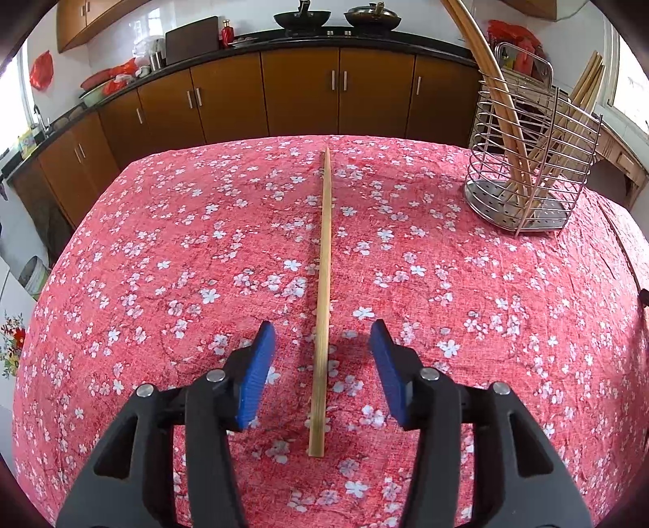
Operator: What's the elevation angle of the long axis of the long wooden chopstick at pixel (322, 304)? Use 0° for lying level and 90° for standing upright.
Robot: 0 degrees
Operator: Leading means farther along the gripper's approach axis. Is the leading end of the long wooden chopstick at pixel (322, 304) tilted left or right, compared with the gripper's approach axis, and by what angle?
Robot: right by 3 degrees
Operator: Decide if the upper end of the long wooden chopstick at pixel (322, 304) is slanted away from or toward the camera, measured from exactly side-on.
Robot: away
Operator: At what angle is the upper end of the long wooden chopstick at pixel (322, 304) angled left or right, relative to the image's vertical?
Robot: right by 2 degrees
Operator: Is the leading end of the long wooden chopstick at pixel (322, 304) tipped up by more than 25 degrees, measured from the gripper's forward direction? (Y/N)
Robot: Y
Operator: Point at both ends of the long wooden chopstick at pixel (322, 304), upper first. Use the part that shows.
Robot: (329, 148) and (316, 457)
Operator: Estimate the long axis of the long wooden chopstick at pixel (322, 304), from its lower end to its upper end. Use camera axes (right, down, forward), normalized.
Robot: [0.03, -0.78, 0.62]
